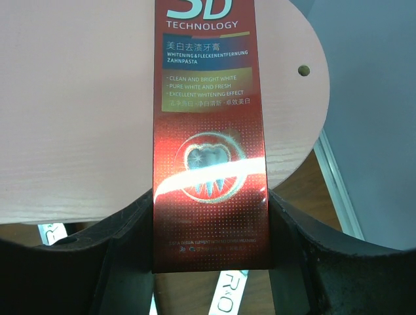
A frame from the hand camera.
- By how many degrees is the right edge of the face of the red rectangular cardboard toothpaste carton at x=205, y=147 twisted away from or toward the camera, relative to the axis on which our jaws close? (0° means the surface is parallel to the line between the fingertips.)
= away by 2°
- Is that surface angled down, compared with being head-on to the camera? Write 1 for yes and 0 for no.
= 0
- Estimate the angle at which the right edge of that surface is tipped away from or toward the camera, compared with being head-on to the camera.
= 0°
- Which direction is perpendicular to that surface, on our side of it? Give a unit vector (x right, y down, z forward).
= x=0.00, y=-0.22, z=-0.98
